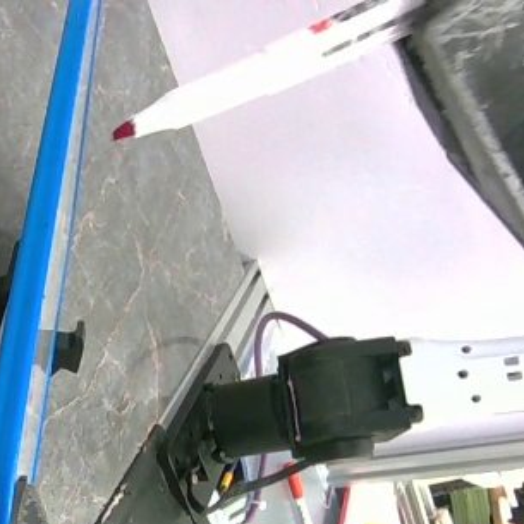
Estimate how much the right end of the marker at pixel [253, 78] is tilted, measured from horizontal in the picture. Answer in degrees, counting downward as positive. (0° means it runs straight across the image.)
-22
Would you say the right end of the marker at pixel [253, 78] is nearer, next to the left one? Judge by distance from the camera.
Nope.
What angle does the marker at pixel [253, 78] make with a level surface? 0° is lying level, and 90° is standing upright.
63°.
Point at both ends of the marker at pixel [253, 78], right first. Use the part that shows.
[424, 8] and [113, 135]
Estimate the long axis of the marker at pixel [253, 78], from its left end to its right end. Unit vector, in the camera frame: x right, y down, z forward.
x=0.93, y=-0.31, z=0.21
